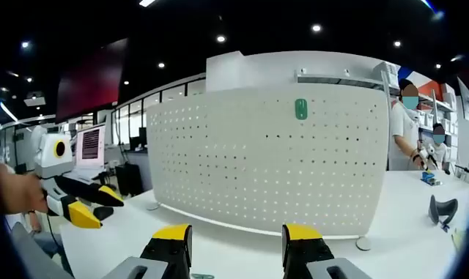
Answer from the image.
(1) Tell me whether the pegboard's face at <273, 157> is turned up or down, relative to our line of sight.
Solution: down
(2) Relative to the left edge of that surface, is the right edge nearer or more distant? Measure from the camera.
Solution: nearer
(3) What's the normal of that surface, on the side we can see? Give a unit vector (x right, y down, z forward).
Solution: x=-0.39, y=0.07, z=-0.92
